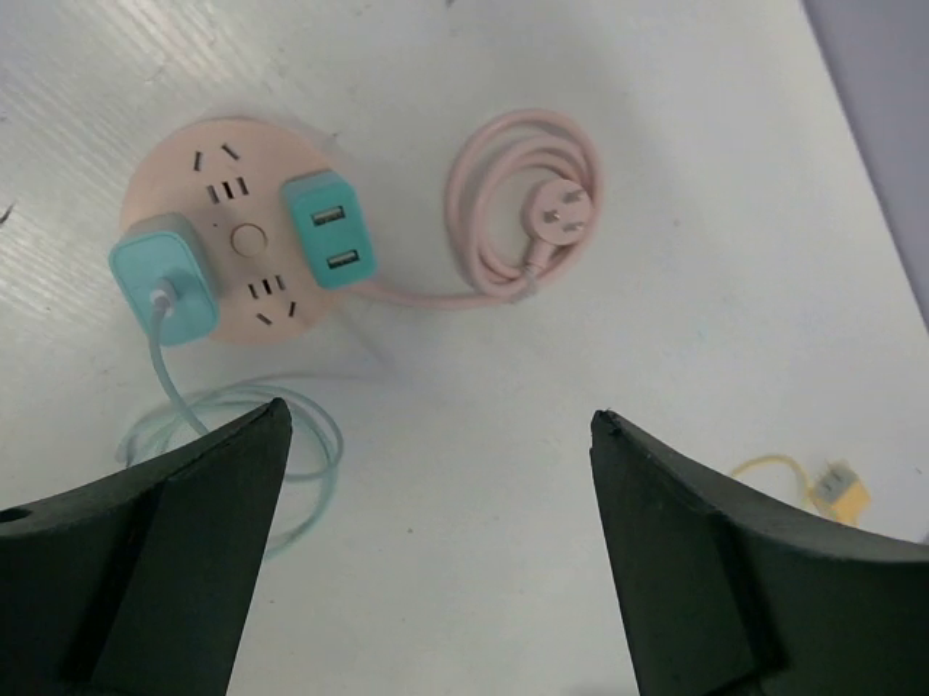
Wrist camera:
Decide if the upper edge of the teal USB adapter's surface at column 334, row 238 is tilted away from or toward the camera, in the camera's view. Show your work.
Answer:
Normal (right, down, forward): [0.35, 0.39, -0.85]
Result: Toward the camera
